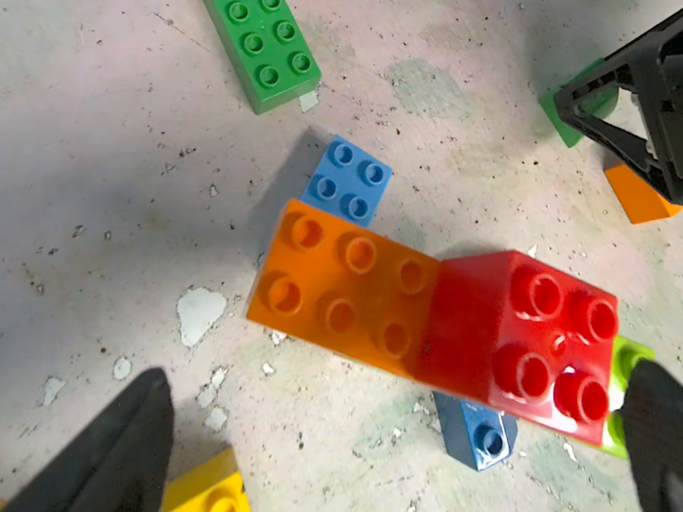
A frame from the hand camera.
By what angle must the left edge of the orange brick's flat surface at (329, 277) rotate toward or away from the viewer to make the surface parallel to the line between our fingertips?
Turn it 16 degrees away from the viewer.

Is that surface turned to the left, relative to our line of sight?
No.

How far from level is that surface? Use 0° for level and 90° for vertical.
4 degrees.

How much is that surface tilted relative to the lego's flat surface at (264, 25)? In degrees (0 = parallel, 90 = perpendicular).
2 degrees.

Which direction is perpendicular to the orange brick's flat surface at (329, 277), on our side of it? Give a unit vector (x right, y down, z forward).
(0.17, -0.02, -0.98)

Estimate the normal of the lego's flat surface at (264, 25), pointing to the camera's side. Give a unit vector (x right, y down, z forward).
(0.21, -0.05, -0.98)

